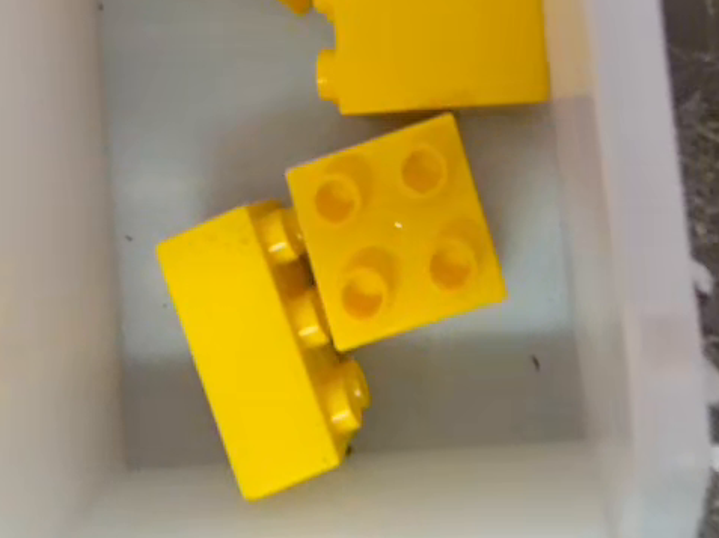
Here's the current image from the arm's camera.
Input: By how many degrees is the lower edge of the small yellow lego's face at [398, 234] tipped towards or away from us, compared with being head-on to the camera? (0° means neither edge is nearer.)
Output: Away by 4°.
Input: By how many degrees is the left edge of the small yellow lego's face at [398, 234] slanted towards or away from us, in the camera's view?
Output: Away by 5°.
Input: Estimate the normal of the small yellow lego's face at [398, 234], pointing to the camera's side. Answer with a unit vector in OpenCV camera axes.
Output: x=-0.12, y=0.09, z=-0.99
